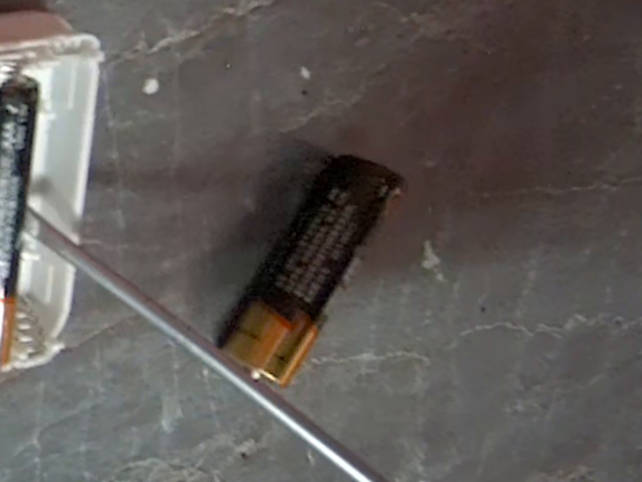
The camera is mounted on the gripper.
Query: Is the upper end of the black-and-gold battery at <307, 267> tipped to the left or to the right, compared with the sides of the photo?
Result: To the right.
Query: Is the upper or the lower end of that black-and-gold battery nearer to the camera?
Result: The lower end.
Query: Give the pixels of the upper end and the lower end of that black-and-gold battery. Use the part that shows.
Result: <366, 159> and <250, 372>
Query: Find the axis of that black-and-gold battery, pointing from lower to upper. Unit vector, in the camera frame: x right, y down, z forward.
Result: x=0.43, y=-0.89, z=0.16
